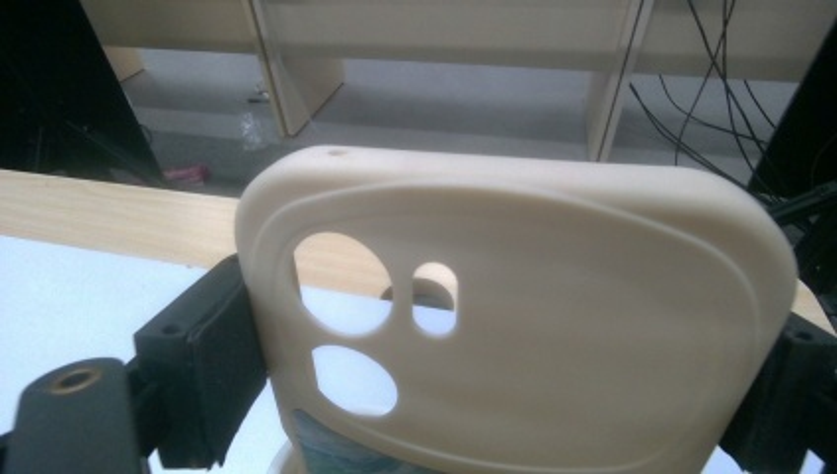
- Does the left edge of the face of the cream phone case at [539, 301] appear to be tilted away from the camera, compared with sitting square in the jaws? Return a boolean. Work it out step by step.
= Normal (right, down, forward): [-0.23, 0.39, -0.89]
Line between the fingertips: [1.00, 0.01, 0.01]
Result: true
